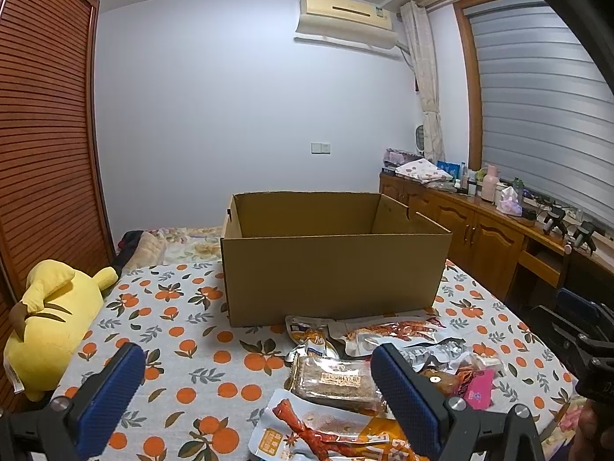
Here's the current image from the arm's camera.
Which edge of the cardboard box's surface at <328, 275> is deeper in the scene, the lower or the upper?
lower
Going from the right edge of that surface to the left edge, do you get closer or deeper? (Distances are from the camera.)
closer
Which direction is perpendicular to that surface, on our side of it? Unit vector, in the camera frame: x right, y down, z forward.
x=0.21, y=0.37, z=-0.90
